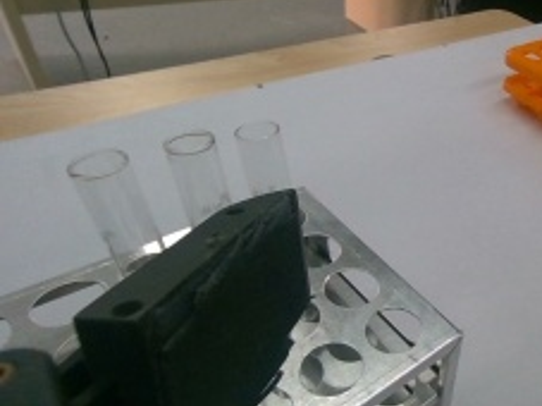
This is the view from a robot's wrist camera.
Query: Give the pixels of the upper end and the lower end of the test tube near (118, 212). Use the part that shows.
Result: (89, 153) and (146, 268)
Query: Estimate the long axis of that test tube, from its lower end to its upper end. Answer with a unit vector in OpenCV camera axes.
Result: x=-0.19, y=-0.79, z=-0.58
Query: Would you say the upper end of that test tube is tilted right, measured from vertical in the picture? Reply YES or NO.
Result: NO
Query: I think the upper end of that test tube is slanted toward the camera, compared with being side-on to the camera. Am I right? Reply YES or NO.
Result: YES
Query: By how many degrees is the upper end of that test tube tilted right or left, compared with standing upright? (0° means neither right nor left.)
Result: Left by 4 deg.
